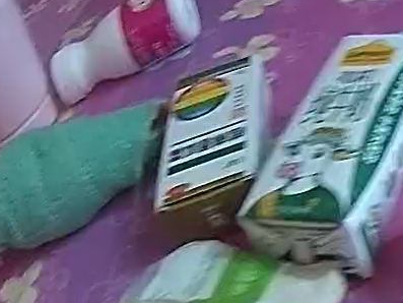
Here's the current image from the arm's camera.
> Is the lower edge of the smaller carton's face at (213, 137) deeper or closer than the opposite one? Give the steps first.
Normal (right, down, forward): (-0.37, -0.75, -0.55)
Result: Closer
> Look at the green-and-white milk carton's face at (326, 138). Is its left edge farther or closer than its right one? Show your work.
Normal (right, down, forward): (-0.43, -0.73, -0.53)
Result: Farther
